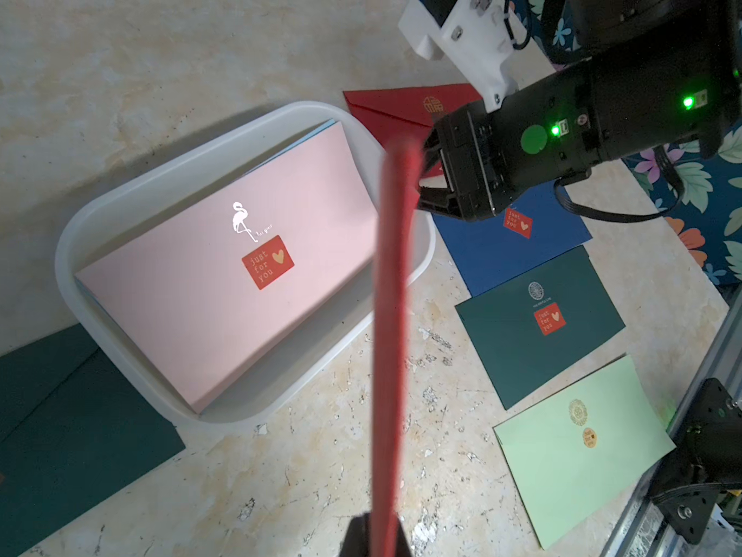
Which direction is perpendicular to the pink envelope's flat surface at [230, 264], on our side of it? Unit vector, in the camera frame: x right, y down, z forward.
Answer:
[0.61, 0.06, -0.79]
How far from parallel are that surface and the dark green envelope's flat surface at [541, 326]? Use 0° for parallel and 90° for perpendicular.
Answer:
31 degrees
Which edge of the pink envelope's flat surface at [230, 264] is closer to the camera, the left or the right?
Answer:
Left
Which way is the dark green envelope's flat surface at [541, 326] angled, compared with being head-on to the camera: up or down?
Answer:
Up
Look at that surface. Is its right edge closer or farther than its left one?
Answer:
Farther
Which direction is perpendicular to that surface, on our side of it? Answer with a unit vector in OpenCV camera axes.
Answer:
[0.32, -0.40, -0.86]
